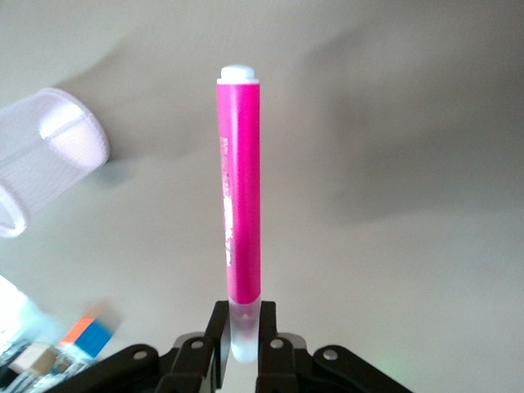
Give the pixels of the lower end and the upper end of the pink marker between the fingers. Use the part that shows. x=247, y=362 and x=236, y=65
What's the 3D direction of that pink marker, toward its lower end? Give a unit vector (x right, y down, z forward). (0.00, 0.90, 0.43)
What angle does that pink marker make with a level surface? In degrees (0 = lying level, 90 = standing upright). 14 degrees
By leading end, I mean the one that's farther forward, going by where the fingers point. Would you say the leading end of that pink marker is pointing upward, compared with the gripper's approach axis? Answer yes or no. no
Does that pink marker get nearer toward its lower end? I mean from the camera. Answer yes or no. no
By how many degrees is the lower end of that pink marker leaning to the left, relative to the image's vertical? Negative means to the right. -2
